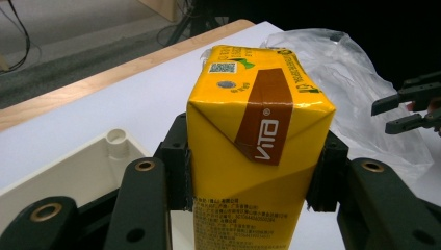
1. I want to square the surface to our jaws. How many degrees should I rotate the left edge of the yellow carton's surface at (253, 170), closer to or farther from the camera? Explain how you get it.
Normal (right, down, forward): x=-0.05, y=0.46, z=-0.89
Line between the fingertips: x=1.00, y=0.00, z=0.00
Result: Turn it 3 degrees closer to the camera.
